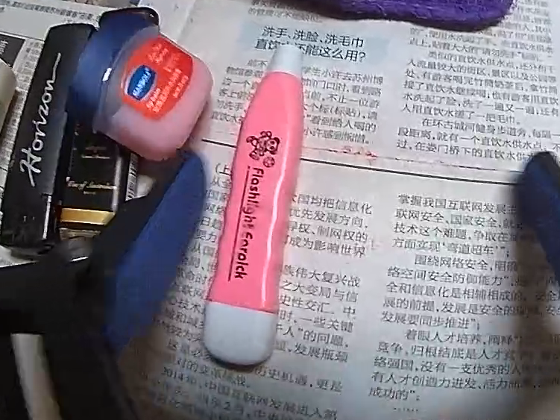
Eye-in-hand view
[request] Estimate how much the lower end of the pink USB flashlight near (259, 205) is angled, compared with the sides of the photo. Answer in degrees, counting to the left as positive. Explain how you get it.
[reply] Ends: lower (234, 364); upper (291, 45)
Result: 10
